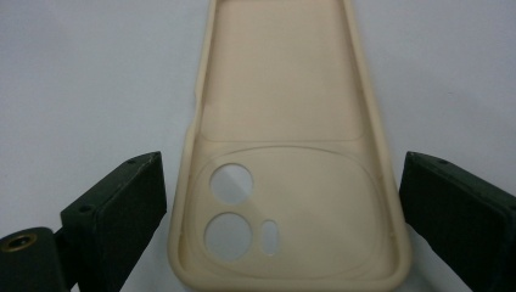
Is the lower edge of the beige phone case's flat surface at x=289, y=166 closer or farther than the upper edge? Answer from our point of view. Closer.
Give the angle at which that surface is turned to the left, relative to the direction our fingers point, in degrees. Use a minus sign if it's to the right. 6
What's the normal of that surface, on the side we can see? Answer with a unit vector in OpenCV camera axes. x=-0.07, y=-0.44, z=-0.89
